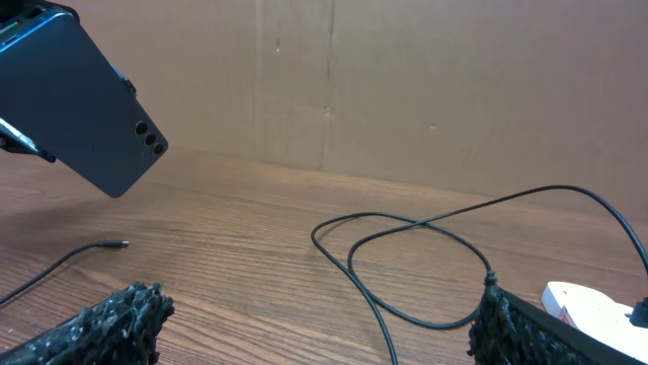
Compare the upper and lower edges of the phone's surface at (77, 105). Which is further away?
lower
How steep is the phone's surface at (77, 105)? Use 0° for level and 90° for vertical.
76°
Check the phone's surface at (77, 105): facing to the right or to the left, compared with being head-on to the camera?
right
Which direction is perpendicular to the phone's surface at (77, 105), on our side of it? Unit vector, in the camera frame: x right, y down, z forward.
[0.84, 0.46, -0.30]
